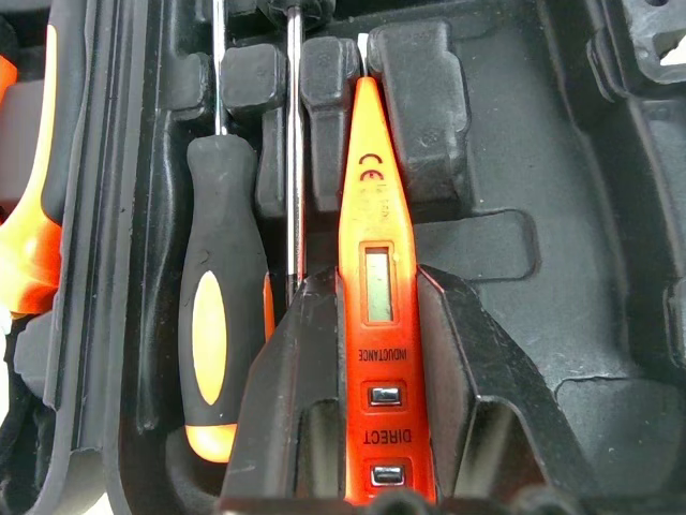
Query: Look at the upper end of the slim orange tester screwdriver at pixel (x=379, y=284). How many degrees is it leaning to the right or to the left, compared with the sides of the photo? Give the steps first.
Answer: Ends: upper (x=367, y=76); lower (x=391, y=503)
Result: left by 3°
